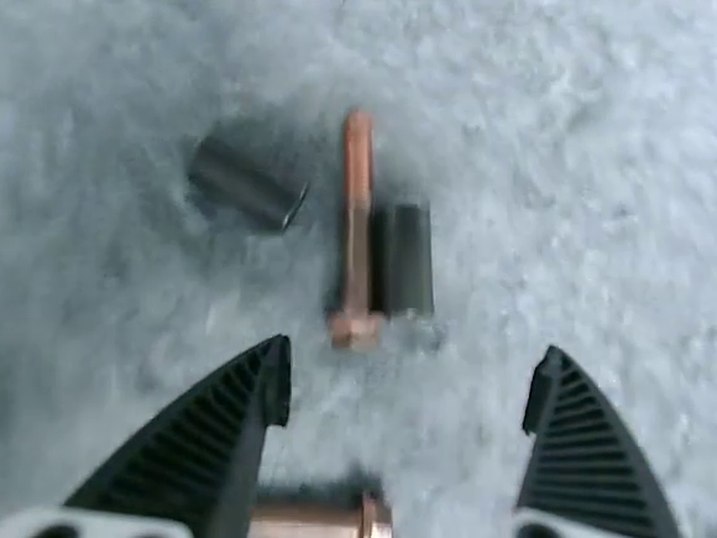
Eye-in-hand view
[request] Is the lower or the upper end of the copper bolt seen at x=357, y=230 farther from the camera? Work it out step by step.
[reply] Ends: lower x=355, y=348; upper x=358, y=110
Axis, upper to lower (right, down, forward): [-0.01, 0.97, -0.23]
Result: The upper end
